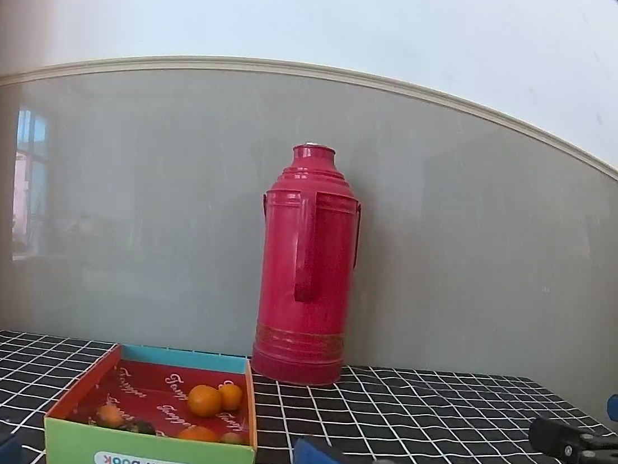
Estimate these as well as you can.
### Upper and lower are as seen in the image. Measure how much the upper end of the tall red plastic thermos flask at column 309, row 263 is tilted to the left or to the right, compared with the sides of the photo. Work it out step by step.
Ends: upper column 315, row 144; lower column 295, row 383
Result: 5° right

